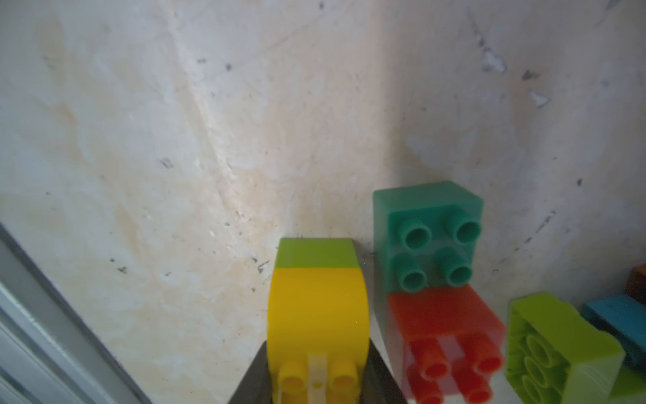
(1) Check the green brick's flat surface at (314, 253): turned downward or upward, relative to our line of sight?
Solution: up
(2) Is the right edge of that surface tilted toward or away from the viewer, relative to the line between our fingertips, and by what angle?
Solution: 1° away
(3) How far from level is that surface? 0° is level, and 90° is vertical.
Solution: 77°
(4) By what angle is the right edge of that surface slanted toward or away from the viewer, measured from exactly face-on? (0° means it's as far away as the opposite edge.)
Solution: 0°
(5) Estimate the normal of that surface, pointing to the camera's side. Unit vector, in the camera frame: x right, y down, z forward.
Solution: [0.02, -0.81, -0.59]
